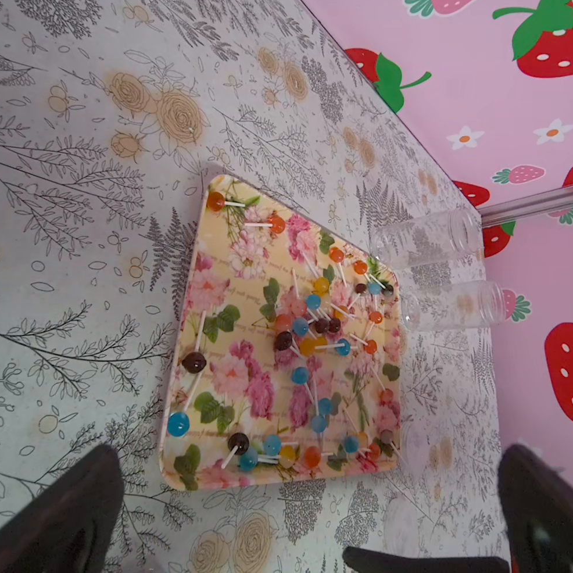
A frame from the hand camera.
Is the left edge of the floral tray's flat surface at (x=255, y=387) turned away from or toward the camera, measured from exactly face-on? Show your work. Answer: Normal (right, down, forward): (0.70, -0.12, -0.70)
Result: toward
